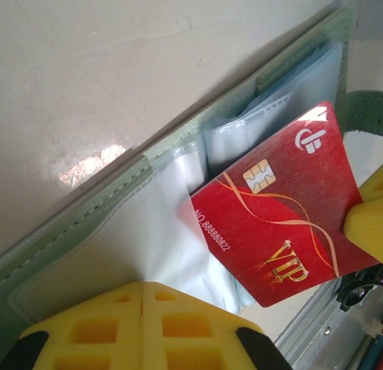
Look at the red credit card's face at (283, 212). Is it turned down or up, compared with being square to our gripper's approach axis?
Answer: Down
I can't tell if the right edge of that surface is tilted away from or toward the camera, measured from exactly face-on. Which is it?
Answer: Away from the camera
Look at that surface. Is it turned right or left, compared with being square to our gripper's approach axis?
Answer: Right
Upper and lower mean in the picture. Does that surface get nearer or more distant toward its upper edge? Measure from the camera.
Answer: Nearer
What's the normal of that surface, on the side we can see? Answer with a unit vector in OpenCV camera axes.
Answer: (0.32, 0.56, -0.76)
